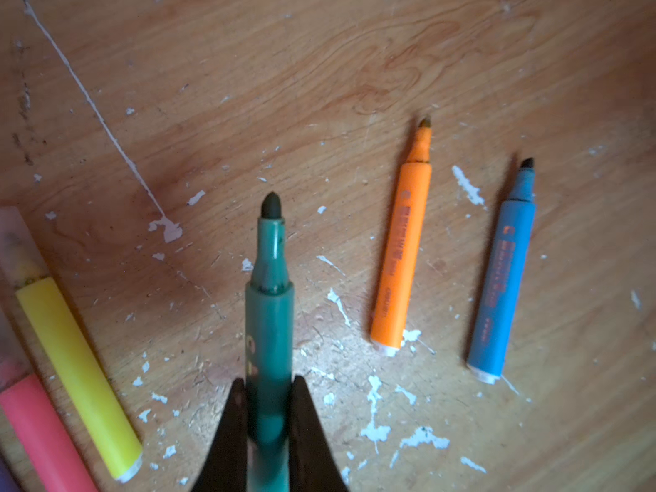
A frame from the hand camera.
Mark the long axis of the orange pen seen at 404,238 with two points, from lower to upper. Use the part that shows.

383,353 and 426,117

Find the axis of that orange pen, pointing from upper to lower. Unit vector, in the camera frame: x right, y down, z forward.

(-0.19, 0.98, -0.01)

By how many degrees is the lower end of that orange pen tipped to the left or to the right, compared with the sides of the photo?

10 deg to the left

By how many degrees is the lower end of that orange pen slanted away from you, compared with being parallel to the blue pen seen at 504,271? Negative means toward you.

2

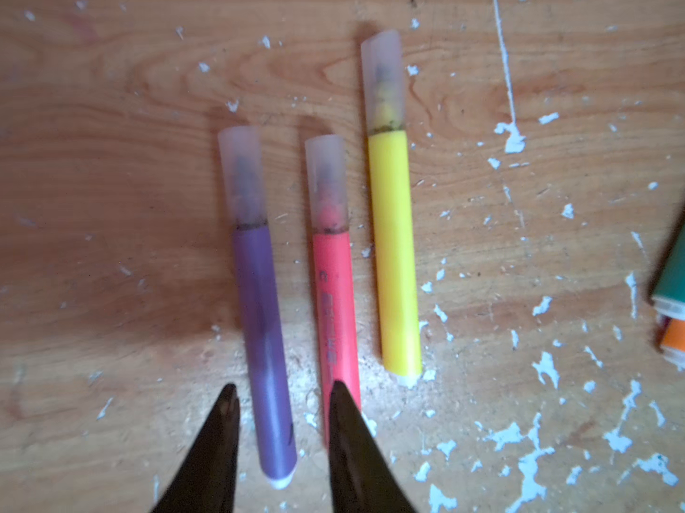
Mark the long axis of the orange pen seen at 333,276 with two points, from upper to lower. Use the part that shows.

321,135 and 346,439

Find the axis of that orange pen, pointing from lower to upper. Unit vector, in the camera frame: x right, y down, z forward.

(-0.07, -0.98, -0.20)

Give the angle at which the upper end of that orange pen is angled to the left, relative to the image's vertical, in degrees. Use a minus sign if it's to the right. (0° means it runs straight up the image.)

5

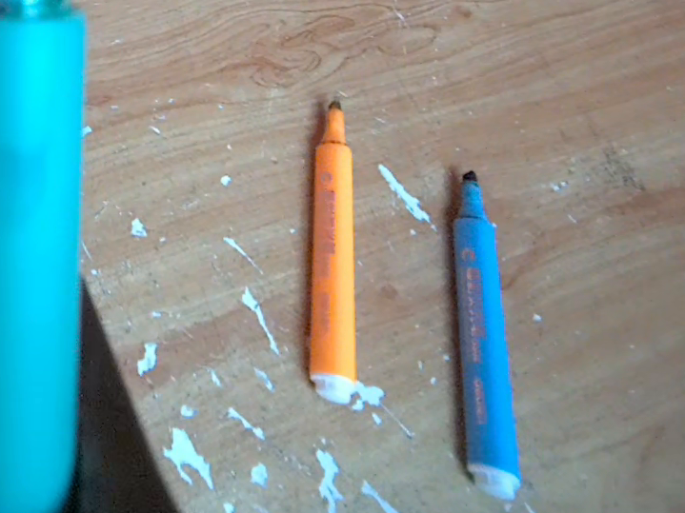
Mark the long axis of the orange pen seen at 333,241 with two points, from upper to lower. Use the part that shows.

333,99 and 334,402

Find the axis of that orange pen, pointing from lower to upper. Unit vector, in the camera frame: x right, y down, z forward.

(0.08, -0.93, 0.36)

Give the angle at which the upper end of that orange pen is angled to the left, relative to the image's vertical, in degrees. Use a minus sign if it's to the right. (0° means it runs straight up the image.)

0

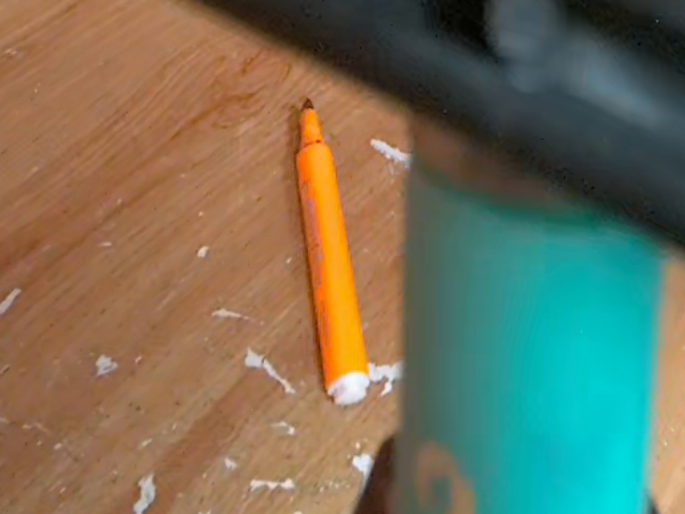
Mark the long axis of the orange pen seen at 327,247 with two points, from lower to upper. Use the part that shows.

349,405 and 306,100

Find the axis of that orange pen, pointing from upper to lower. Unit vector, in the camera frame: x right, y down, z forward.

(0.17, 0.89, -0.43)

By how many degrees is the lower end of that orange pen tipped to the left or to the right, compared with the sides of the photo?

8 deg to the right

